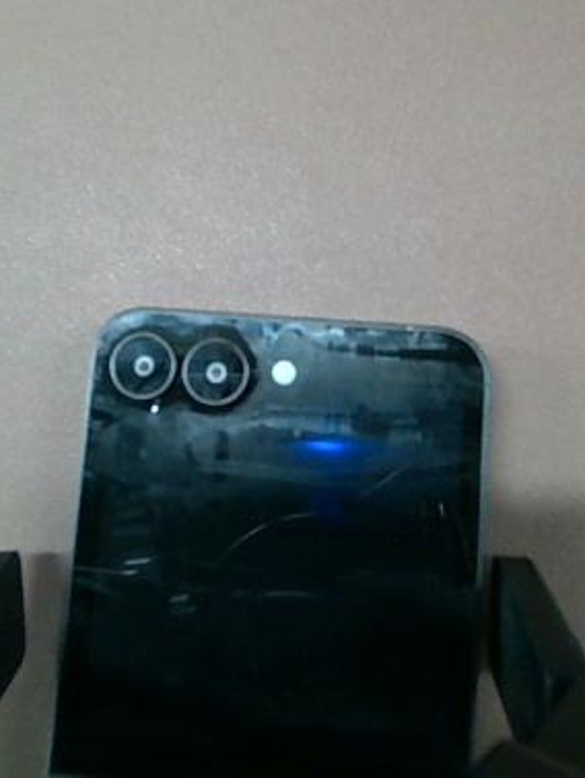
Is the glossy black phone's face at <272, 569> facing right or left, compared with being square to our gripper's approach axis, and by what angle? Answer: 2 deg left.
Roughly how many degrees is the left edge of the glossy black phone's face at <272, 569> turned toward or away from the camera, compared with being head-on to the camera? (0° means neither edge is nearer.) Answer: 5 deg away.
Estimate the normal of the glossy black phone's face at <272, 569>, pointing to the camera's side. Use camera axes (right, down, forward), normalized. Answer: (-0.06, -0.02, -1.00)
